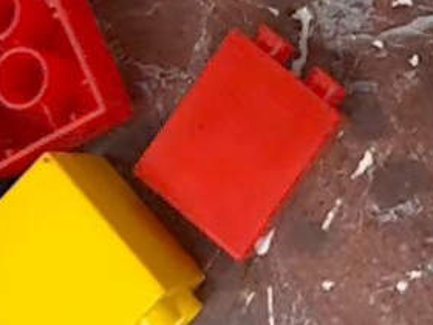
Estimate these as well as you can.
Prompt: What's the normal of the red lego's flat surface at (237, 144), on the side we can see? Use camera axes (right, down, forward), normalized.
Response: (-0.28, 0.00, -0.96)

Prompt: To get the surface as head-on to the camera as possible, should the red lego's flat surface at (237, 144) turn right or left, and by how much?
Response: turn it right by 15 deg

